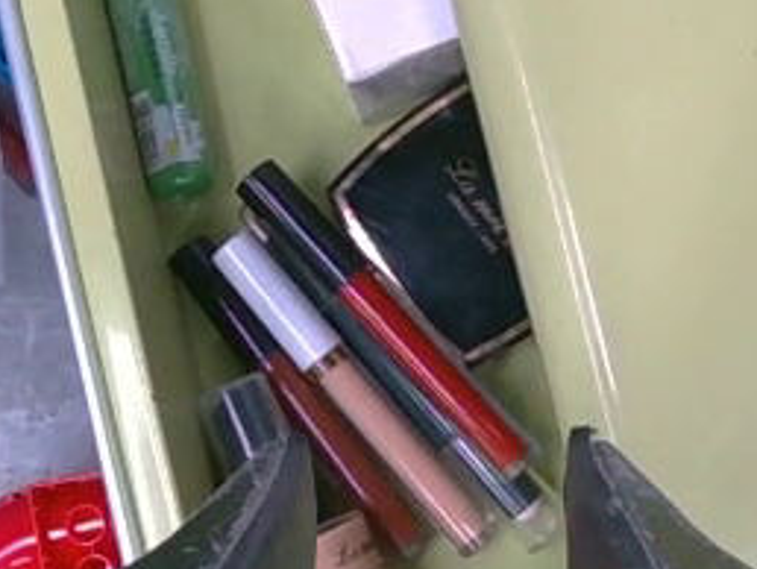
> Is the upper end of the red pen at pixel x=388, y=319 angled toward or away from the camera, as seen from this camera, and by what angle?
away from the camera by 5 degrees
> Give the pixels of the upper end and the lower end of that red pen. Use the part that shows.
x=252, y=170 and x=522, y=466
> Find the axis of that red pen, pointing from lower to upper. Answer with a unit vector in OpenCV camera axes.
(-0.67, -0.74, 0.10)
